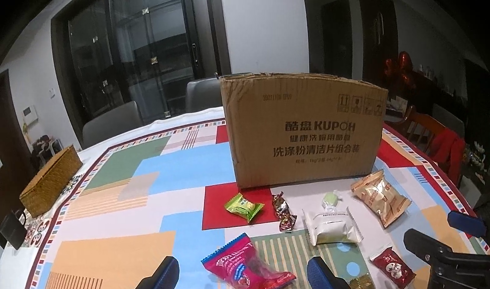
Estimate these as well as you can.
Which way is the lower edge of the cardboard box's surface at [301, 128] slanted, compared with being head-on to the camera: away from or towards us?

Away

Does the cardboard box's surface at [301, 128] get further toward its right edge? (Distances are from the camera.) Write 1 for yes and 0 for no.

1

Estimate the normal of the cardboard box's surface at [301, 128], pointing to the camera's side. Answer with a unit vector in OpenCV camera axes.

x=0.10, y=0.41, z=-0.91

